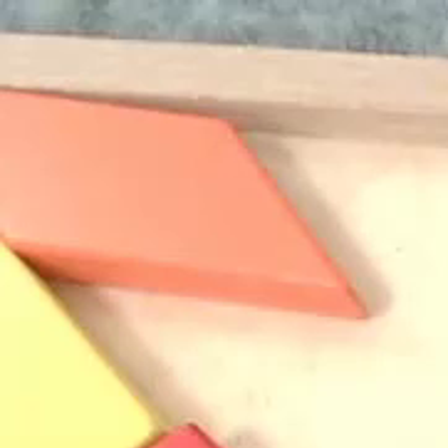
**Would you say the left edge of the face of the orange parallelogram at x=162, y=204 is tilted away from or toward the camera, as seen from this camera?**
Away from the camera.

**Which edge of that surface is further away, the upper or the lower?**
The upper edge.

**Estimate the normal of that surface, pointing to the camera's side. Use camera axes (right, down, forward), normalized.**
x=-0.36, y=-0.52, z=-0.78

